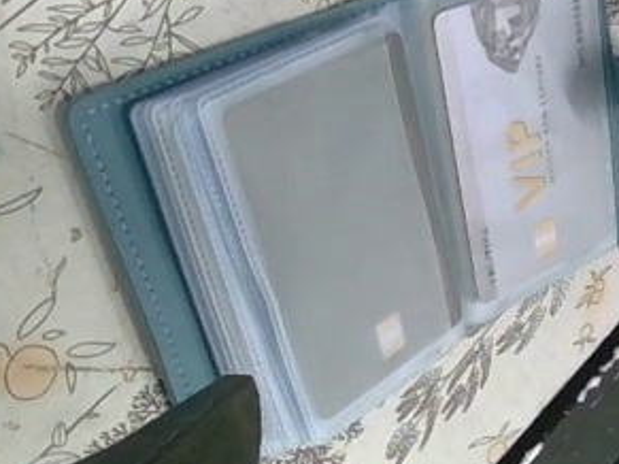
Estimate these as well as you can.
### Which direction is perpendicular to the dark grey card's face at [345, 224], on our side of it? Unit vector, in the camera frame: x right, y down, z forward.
(0.56, 0.21, -0.80)

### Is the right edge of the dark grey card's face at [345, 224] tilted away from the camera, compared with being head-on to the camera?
yep

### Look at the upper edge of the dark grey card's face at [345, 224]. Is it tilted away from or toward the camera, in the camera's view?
toward

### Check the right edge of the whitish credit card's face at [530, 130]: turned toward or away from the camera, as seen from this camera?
away

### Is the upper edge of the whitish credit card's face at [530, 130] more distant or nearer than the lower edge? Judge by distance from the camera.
nearer

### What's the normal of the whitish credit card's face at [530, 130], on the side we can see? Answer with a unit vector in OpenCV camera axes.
(0.49, 0.25, -0.84)

